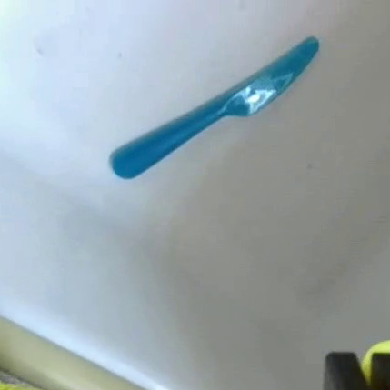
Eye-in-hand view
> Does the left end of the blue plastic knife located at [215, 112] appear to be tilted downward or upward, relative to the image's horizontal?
Down.
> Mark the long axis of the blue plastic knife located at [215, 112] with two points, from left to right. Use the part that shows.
[111, 169] and [324, 52]
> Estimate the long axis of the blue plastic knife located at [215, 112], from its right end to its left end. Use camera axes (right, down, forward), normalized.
x=-0.88, y=0.47, z=0.06
